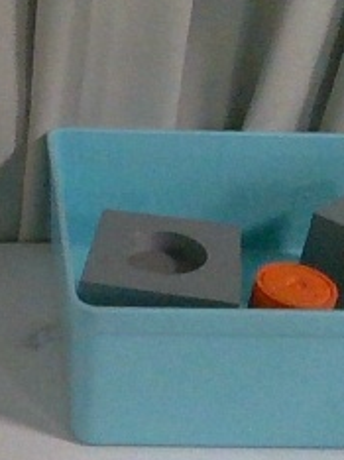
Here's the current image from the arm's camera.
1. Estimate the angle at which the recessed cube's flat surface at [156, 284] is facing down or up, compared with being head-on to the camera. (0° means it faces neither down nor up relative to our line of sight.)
up by 56 degrees
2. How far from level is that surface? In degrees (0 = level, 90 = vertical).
2 degrees
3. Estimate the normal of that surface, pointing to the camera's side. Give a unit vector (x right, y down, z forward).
(0.10, -0.86, -0.50)
